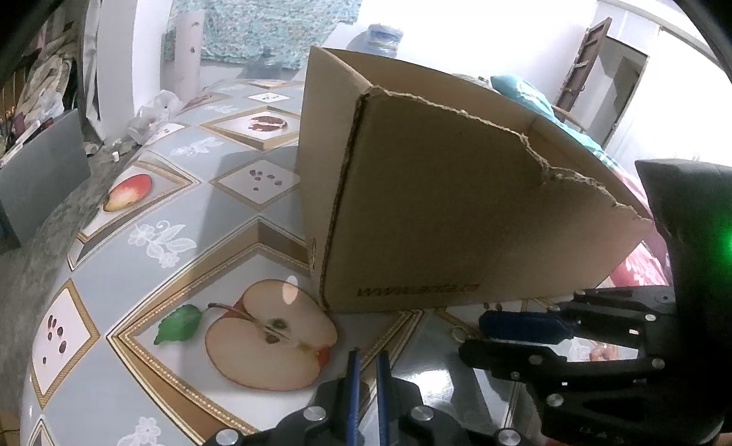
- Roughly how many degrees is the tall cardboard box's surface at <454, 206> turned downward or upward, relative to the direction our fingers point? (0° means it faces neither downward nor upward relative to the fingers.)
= 41 degrees down
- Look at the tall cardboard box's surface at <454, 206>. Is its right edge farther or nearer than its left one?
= farther
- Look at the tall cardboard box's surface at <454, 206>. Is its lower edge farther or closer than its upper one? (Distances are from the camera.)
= farther
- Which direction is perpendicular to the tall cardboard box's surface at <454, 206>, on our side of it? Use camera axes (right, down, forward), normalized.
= (0.19, 0.67, -0.72)
